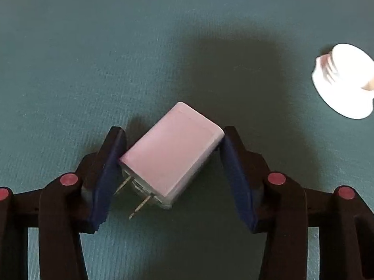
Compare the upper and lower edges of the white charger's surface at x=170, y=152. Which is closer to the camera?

Lower.

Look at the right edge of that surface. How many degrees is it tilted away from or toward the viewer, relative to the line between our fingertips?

Away by 2°.

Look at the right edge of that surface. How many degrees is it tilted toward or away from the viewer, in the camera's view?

Away by 2°.

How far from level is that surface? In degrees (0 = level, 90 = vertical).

2°.

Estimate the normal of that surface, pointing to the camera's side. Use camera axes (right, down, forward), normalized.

[0.09, -0.38, -0.92]

